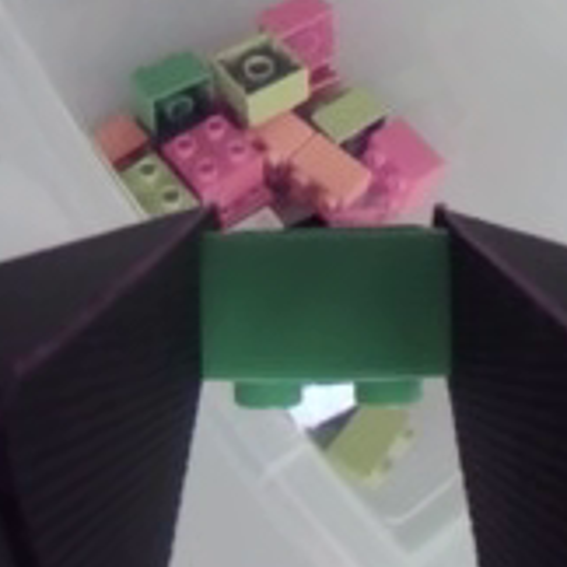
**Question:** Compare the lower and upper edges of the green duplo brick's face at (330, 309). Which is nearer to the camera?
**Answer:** Upper.

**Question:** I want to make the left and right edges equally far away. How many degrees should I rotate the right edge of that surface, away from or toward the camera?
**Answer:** Turn it away from the camera by 1°.

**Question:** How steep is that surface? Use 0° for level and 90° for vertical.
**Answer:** 35°.

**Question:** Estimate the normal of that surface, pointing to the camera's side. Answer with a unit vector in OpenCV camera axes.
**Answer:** x=-0.08, y=0.19, z=-0.98

